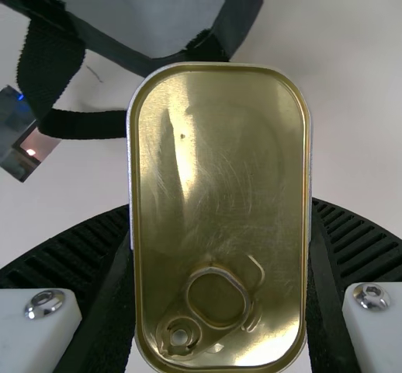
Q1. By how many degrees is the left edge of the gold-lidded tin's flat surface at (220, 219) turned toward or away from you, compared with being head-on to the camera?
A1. 2 degrees away

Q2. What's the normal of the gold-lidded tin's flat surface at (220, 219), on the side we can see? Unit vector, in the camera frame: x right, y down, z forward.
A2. (-0.10, 0.02, -0.99)

